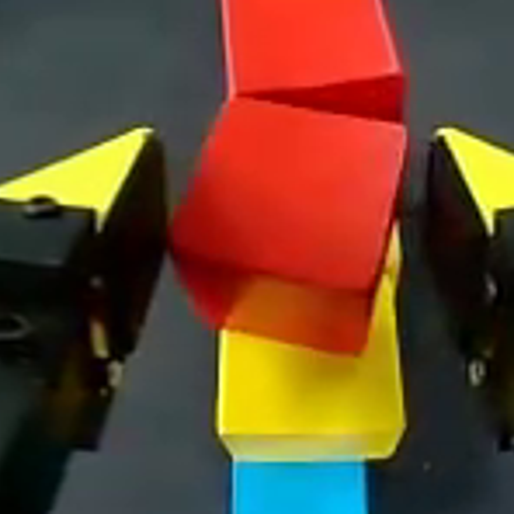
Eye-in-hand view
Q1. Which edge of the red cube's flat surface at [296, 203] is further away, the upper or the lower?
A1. the upper edge

